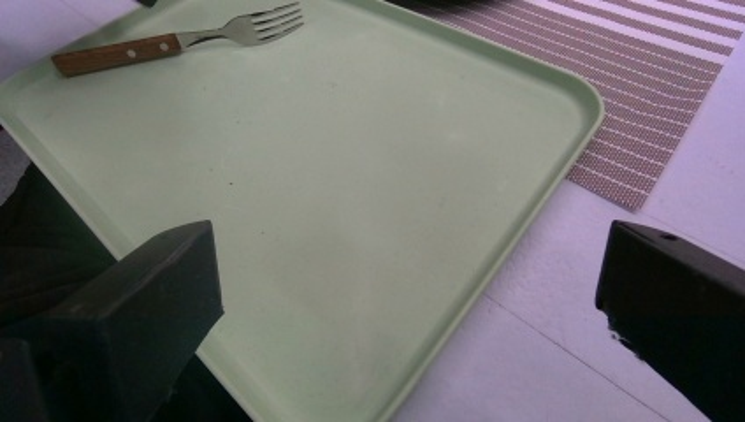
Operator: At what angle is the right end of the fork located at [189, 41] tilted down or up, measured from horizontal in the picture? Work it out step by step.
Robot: Ends: right [302, 18]; left [56, 67]
Result: 11° up
